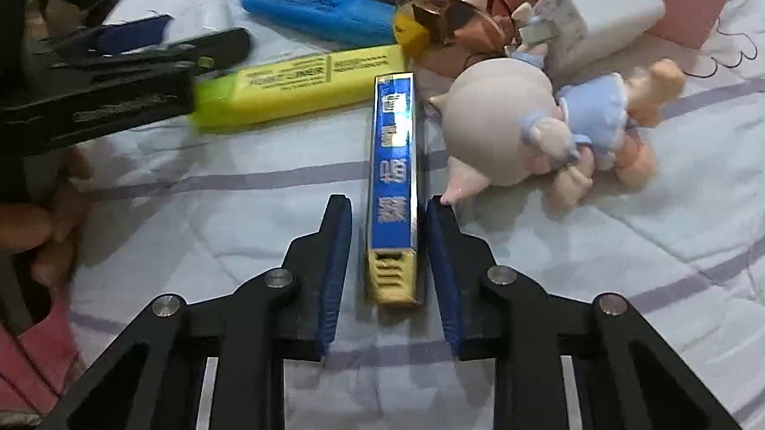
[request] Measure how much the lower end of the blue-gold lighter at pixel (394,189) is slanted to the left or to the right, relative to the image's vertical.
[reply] left by 1 degree
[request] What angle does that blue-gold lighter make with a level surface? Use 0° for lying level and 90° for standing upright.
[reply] 1 degree
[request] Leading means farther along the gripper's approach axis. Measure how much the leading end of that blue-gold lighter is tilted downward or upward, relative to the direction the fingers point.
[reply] up by 43 degrees
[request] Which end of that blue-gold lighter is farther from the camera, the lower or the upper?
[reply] upper
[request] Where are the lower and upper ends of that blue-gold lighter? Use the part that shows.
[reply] (390,305) and (396,73)
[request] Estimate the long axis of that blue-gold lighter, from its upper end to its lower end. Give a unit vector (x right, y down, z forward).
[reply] x=-0.04, y=0.96, z=-0.29
